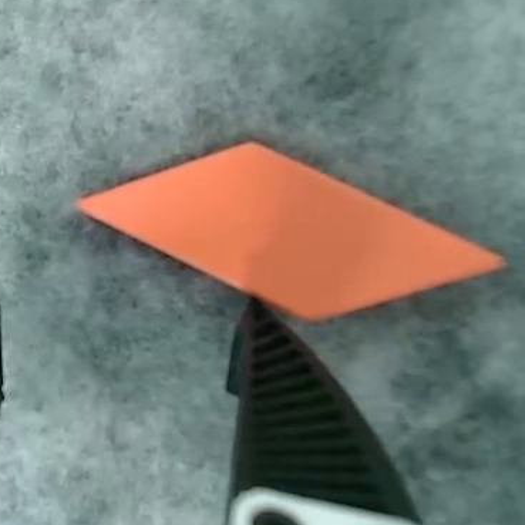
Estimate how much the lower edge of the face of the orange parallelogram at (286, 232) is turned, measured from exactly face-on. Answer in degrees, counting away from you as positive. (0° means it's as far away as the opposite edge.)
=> 2
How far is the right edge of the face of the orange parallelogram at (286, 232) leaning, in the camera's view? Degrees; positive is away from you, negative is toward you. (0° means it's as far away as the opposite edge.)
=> 10
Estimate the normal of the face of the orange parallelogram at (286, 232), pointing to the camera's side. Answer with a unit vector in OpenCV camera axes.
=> (0.15, 0.09, -0.99)
